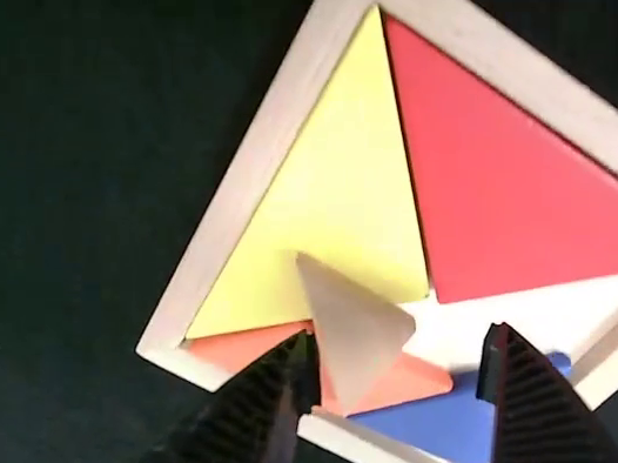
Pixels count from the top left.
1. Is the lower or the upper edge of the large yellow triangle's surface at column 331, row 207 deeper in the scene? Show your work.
Normal (right, down, forward): x=-0.06, y=0.43, z=-0.90
Result: lower
